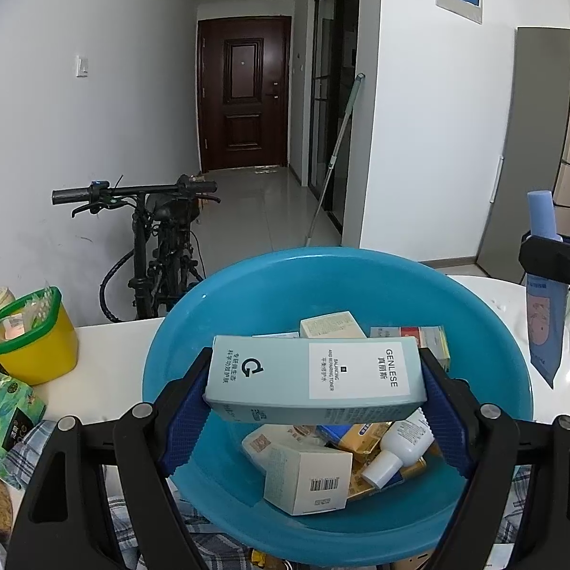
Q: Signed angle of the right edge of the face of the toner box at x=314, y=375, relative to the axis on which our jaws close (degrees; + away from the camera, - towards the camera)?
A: 2
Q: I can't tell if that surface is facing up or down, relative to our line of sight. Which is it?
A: Up.
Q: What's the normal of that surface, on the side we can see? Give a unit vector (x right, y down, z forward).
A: (-0.04, -0.61, -0.79)
